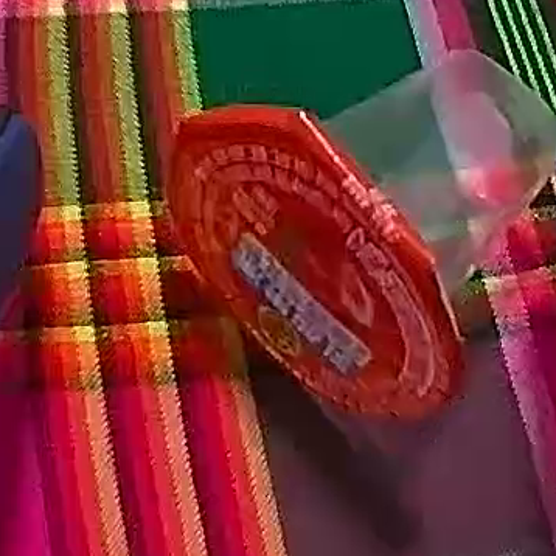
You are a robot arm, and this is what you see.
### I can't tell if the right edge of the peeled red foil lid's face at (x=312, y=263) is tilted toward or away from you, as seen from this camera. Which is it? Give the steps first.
Normal (right, down, forward): [-0.65, 0.52, -0.55]
Result: Toward.

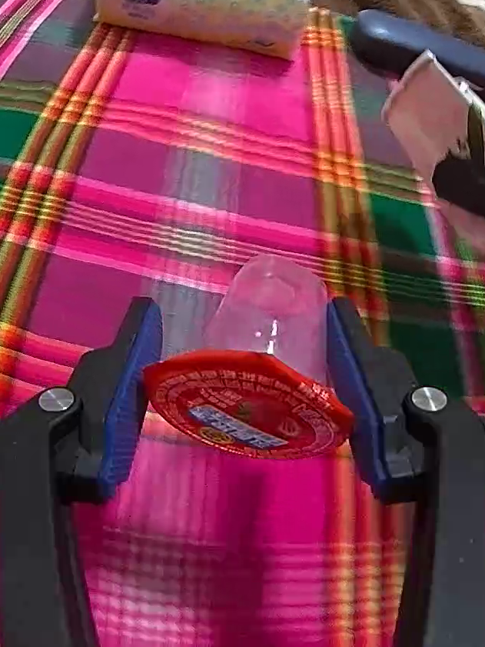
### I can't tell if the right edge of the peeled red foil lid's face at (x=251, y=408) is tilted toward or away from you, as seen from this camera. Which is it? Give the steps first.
Normal (right, down, forward): [-0.23, 0.72, -0.65]
Result: Toward.

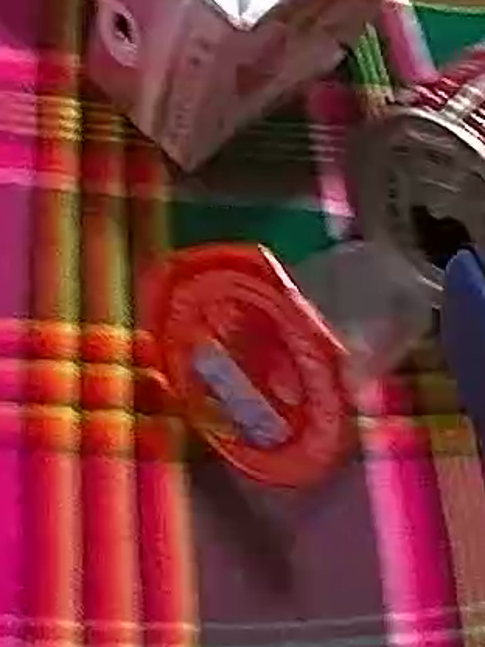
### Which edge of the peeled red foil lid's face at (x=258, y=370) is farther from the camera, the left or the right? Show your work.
Normal (right, down, forward): [-0.66, 0.36, -0.66]
Result: Left.

